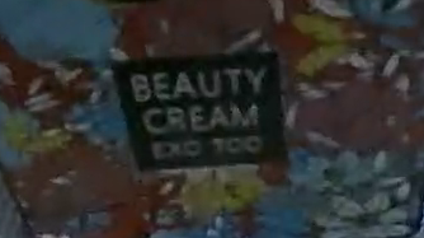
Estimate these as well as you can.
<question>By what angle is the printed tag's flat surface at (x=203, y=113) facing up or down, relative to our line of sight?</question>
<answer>45 deg down</answer>
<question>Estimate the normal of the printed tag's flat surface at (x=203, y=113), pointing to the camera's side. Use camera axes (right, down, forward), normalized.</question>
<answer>(-0.03, 0.71, -0.71)</answer>
